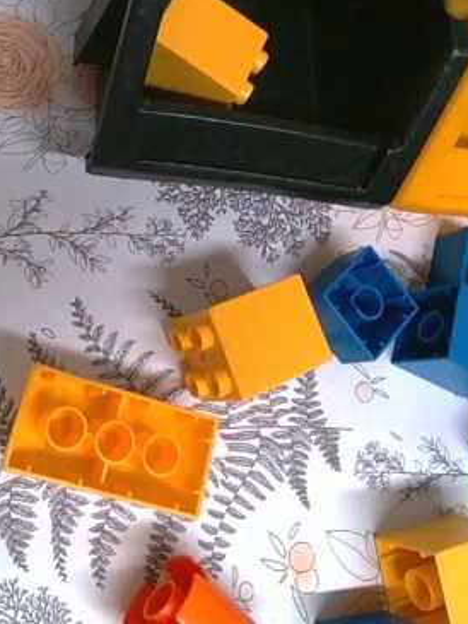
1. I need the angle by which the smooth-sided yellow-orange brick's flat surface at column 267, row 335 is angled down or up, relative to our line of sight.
Up by 7 degrees.
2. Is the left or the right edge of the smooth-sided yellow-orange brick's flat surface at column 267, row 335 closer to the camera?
Left.
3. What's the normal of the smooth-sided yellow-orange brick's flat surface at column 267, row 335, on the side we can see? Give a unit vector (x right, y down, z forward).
(0.46, -0.13, -0.88)
